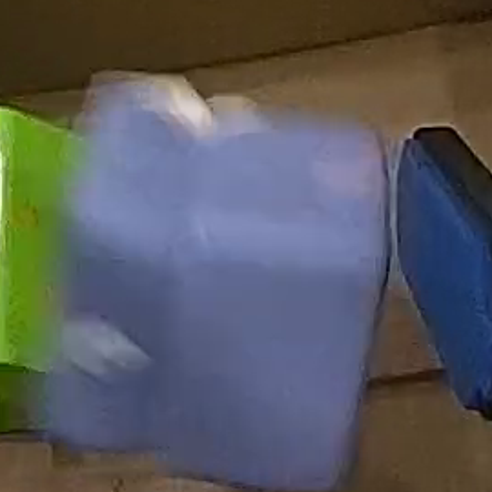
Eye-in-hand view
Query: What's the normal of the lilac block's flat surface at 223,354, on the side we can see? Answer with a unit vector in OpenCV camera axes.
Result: (-0.11, 0.14, -0.98)
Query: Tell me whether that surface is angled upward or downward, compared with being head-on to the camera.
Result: Downward
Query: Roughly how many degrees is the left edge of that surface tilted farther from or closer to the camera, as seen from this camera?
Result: Farther from the camera by 8°
